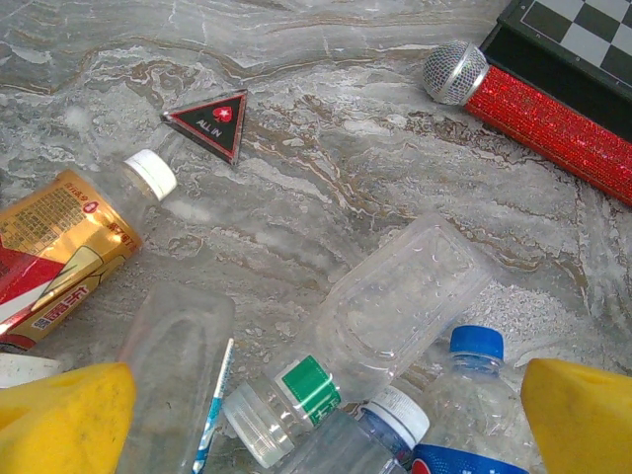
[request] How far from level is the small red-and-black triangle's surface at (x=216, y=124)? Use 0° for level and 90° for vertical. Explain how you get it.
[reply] Normal (right, down, forward): [0.16, -0.38, -0.91]
Up: [0.15, -0.39, -0.91]
Result: 1°
